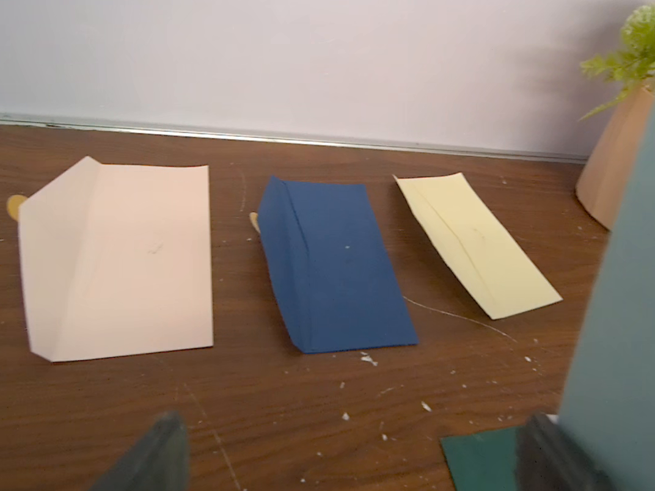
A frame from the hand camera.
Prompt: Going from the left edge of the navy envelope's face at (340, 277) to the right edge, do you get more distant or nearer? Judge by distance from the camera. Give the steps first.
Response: Normal (right, down, forward): x=0.21, y=-0.67, z=-0.71
Result: More distant

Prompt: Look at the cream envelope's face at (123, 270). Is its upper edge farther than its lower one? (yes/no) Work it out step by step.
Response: Normal (right, down, forward): x=0.22, y=-0.68, z=-0.70
Result: Yes

